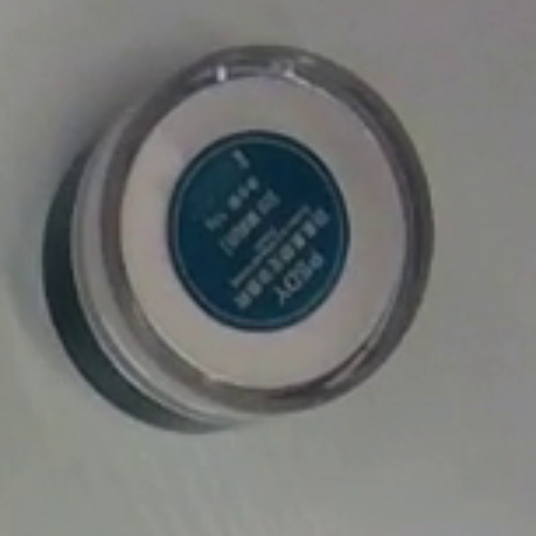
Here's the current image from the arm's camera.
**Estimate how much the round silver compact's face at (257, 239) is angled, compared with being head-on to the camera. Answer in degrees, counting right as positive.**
30

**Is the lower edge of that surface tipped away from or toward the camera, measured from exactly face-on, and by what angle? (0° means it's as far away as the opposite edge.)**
16° toward

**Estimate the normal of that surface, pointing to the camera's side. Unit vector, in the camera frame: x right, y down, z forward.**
x=0.49, y=-0.23, z=-0.84

